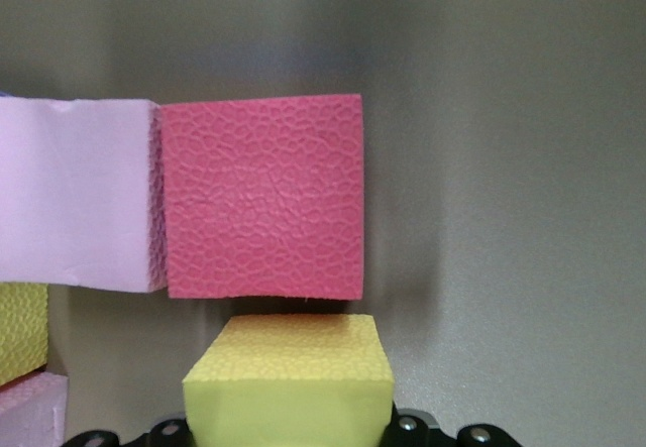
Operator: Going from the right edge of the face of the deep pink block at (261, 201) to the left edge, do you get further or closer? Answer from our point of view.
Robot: Further.
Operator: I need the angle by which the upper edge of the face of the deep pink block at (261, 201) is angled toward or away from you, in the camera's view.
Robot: 4° away.
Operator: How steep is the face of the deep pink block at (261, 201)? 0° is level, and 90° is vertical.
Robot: 2°.
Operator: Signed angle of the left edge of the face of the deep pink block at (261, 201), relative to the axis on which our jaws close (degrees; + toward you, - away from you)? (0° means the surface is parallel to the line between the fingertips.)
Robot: -6
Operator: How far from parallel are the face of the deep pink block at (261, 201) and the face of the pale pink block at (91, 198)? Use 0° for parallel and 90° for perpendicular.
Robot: 3°.
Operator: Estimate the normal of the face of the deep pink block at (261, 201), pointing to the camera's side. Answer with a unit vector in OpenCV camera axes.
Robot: x=-0.11, y=-0.01, z=-0.99
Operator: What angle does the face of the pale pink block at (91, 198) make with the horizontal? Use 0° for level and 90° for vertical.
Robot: 2°.
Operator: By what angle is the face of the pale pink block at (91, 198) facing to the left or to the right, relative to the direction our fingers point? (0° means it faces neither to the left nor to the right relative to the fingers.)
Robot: 4° left.
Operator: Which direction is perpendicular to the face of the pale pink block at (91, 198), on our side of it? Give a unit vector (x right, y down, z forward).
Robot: x=-0.06, y=0.03, z=-1.00
